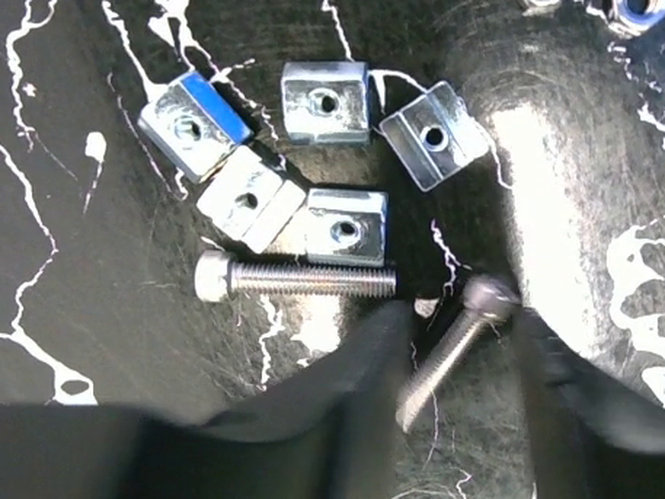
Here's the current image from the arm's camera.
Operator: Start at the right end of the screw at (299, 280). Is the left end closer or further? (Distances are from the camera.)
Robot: Further
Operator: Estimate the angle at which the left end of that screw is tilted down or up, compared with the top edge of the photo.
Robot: 2° up
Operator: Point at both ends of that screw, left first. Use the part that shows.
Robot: (195, 276) and (395, 283)
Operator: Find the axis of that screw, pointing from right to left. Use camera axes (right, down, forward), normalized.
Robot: x=-0.97, y=-0.04, z=0.23
